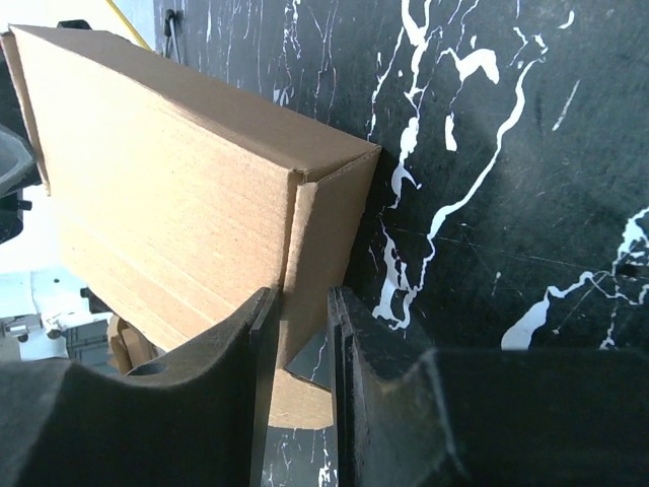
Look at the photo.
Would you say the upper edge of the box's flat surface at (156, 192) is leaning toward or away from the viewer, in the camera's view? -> Toward the viewer
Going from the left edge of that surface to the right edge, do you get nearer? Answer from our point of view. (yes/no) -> Yes
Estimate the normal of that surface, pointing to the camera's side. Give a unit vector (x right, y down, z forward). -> x=-0.58, y=0.35, z=-0.74
